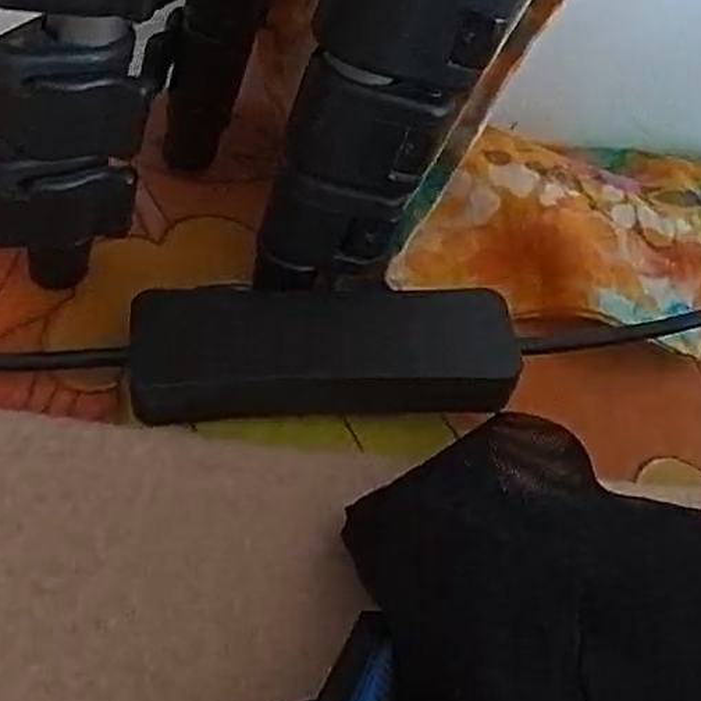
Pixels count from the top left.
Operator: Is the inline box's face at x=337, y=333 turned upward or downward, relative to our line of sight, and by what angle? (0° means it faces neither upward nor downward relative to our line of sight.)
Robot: 35 degrees upward
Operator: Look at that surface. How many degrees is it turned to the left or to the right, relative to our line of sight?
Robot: 10 degrees to the right
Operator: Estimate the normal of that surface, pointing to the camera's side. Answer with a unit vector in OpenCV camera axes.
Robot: (0.16, -0.55, -0.82)
